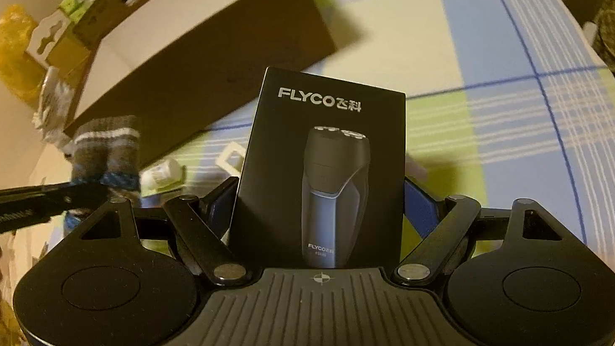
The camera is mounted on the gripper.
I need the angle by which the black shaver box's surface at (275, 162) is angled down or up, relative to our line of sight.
up by 16 degrees
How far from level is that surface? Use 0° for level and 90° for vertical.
30 degrees
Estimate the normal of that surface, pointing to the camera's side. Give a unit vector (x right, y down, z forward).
x=0.07, y=-0.24, z=-0.97
